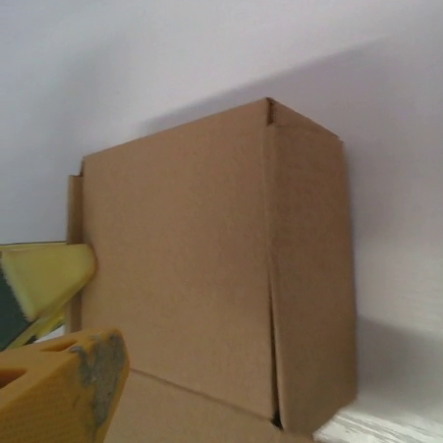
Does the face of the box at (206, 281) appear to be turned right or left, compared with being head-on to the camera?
left

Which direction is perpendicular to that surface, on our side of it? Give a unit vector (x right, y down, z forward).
x=-0.79, y=-0.02, z=-0.61

